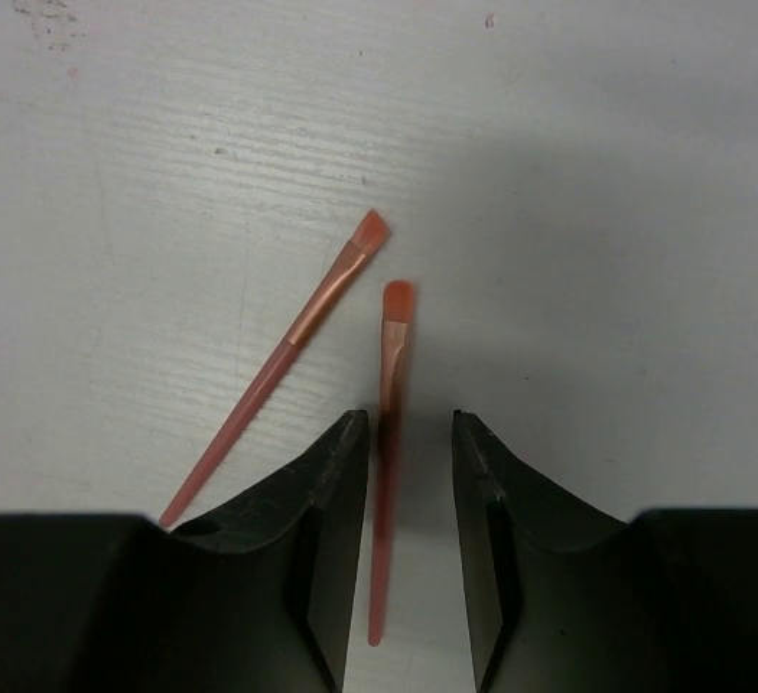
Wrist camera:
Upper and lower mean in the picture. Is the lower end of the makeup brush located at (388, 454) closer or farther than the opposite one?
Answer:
Farther
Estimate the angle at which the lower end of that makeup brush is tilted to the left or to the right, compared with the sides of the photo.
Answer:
Left by 4 degrees
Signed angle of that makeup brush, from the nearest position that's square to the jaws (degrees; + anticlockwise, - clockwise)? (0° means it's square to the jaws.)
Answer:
-5
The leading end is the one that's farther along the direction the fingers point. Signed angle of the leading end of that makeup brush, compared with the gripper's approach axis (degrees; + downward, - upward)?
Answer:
-54
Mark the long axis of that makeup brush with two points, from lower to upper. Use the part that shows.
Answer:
(376, 646) and (399, 281)
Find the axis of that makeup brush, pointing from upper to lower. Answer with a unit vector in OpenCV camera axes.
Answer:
(-0.05, 0.97, 0.23)
